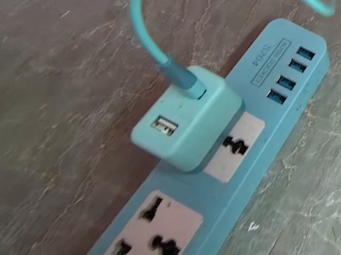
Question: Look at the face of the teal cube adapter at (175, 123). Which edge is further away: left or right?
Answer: The left edge.

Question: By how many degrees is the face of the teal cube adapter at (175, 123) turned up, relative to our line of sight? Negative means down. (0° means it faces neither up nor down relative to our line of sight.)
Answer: 13

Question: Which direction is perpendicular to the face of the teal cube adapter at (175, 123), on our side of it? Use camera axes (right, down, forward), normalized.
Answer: [-0.37, -0.21, -0.91]

